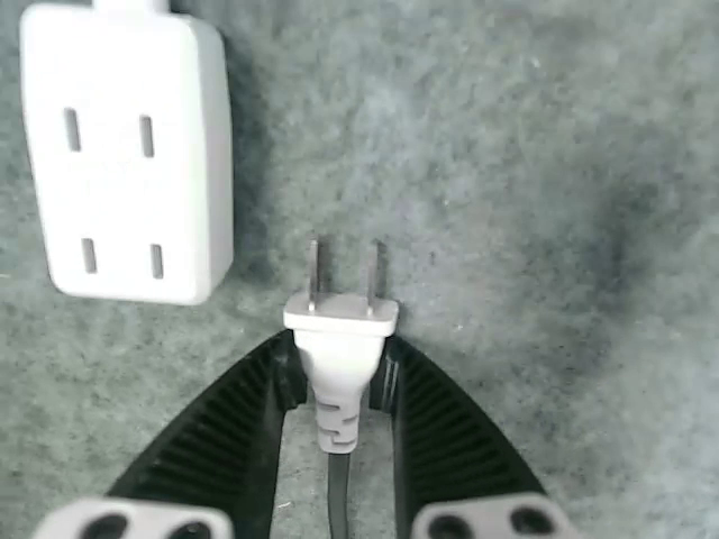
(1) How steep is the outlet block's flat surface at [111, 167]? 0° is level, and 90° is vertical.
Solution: 3 deg
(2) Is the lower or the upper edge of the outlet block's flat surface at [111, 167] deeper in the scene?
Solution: Lower
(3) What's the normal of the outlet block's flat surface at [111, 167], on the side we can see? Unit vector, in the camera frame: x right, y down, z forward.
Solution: x=0.05, y=0.42, z=-0.90
